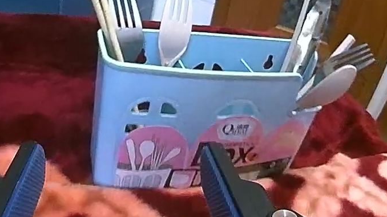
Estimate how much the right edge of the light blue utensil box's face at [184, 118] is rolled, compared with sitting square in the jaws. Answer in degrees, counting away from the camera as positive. 5
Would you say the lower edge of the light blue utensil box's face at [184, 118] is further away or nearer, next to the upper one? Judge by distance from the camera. further away
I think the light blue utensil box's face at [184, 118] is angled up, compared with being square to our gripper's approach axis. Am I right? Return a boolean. false
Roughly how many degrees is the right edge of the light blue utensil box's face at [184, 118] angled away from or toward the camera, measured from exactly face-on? away by 17 degrees
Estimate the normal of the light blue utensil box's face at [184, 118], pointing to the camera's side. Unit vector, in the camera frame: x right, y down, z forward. x=0.26, y=0.58, z=-0.78
